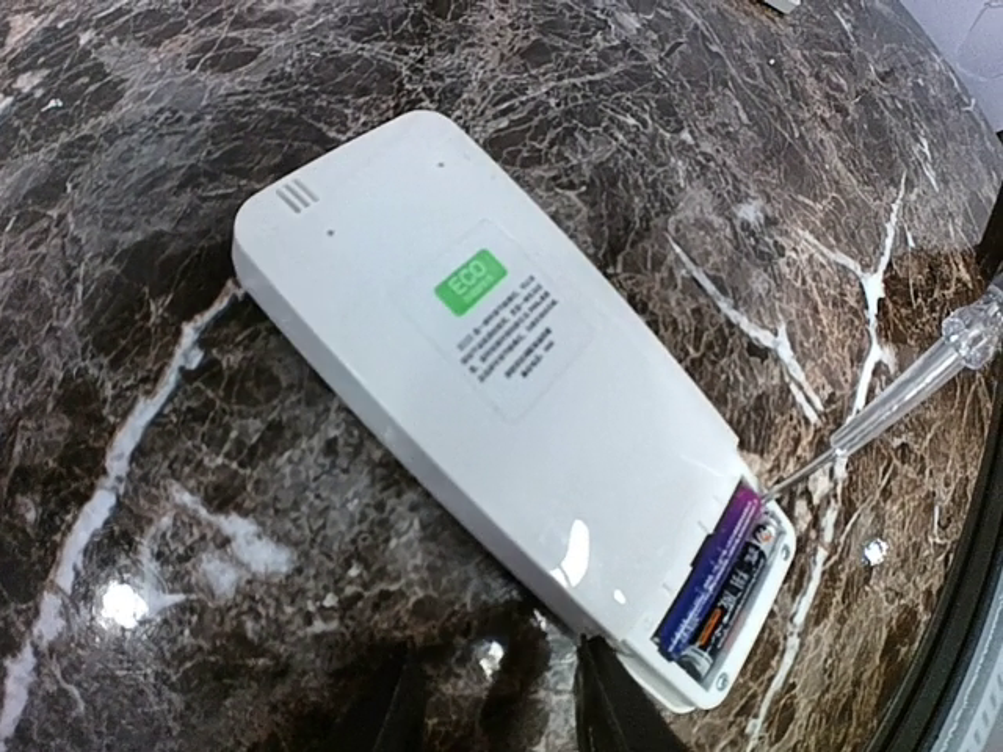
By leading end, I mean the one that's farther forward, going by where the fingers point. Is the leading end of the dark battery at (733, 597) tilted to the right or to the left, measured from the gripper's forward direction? Right.
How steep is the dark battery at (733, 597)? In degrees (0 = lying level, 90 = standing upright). 6 degrees.
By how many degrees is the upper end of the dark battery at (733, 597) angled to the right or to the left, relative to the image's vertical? 28 degrees right.
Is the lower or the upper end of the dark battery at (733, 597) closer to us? Lower.
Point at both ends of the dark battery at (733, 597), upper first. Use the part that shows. (772, 518) and (689, 674)
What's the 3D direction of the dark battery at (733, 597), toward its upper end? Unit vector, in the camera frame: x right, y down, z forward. (0.60, -0.65, 0.46)
